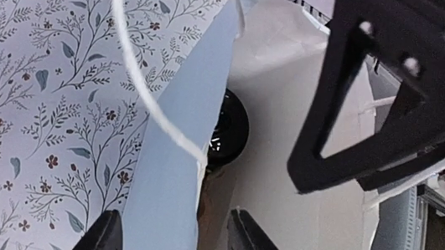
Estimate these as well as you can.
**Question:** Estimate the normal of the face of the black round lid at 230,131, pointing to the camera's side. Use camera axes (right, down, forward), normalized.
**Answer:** x=0.49, y=-0.14, z=-0.86

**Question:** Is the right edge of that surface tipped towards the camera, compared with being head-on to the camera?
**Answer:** no

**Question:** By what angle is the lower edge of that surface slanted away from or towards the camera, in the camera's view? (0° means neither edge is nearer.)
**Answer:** 8° towards

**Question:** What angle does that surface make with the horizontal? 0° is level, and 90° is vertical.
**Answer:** 10°

